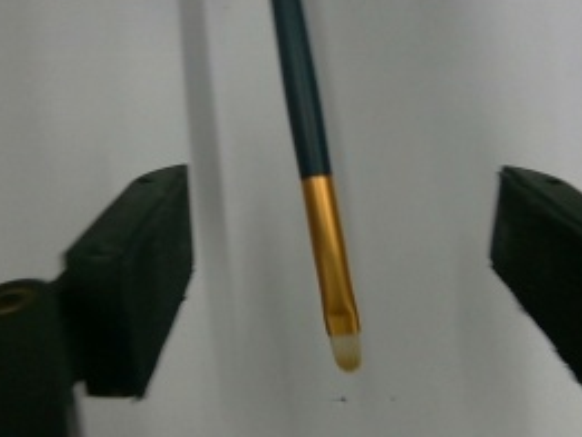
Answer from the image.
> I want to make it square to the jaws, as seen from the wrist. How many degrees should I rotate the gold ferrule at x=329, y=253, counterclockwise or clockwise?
turn it CW by 11°
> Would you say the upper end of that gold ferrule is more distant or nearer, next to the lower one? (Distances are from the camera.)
nearer
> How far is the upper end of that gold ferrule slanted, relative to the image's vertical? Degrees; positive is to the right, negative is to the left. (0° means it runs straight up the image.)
-10
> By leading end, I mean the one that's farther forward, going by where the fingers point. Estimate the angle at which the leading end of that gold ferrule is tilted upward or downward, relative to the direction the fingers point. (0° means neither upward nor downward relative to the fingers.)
up by 71°
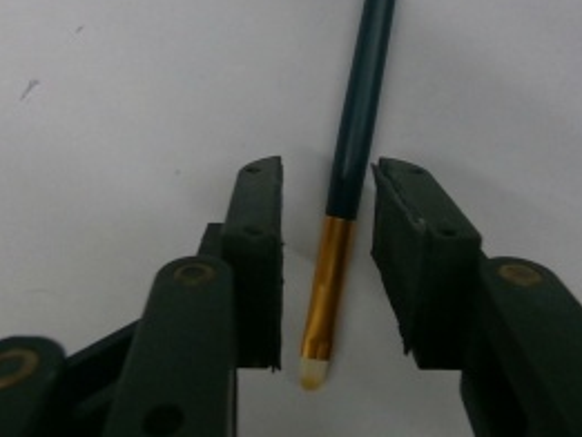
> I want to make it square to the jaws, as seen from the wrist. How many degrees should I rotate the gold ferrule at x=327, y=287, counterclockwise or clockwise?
turn it CCW by 9°
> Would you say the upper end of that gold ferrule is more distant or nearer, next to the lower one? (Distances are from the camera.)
nearer
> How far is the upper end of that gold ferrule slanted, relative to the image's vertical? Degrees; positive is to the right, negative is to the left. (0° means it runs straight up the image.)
10
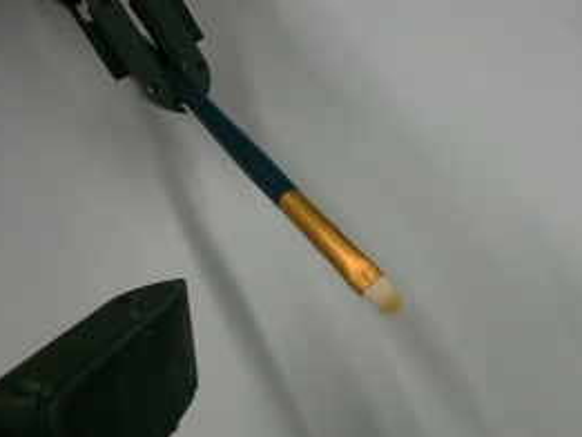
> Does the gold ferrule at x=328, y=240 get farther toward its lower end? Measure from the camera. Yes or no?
no
